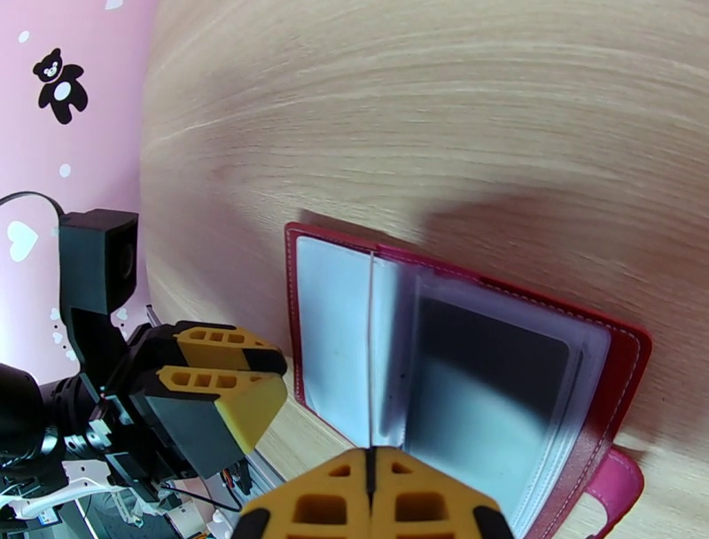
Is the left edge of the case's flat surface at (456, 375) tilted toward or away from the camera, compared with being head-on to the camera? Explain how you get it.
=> Normal (right, down, forward): x=-0.72, y=0.16, z=-0.67
Result: Away from the camera.
